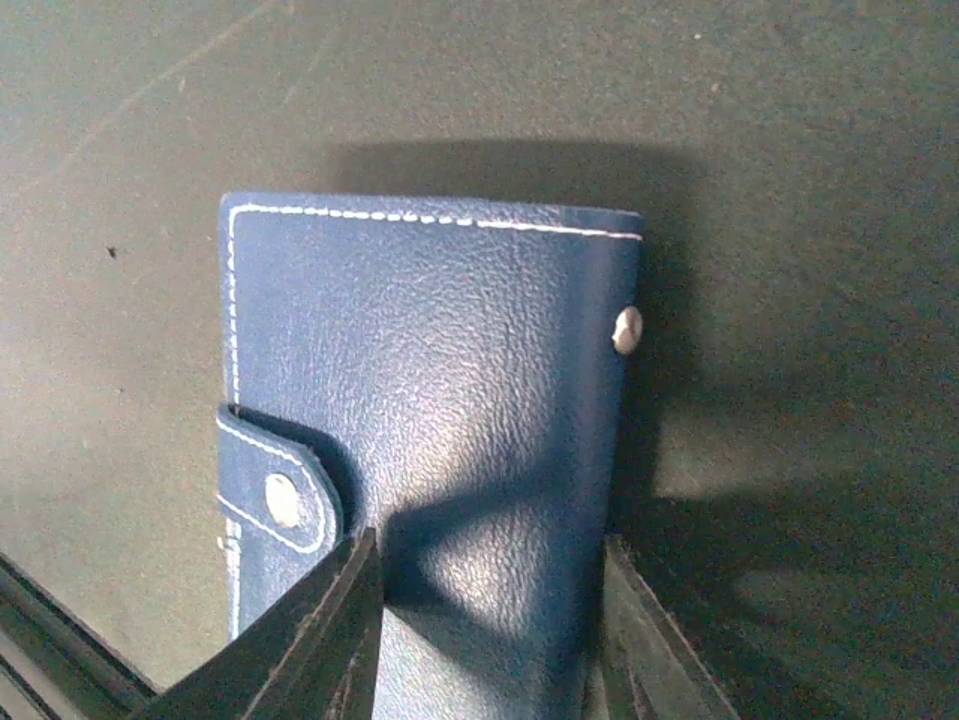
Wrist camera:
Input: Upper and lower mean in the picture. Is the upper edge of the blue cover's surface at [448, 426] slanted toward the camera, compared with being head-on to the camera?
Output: Yep.
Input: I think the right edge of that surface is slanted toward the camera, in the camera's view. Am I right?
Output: Yep.
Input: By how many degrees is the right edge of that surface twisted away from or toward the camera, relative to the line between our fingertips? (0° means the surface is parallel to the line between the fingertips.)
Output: Toward by 29°.
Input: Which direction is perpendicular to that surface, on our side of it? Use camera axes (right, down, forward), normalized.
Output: [-0.50, 0.13, -0.85]
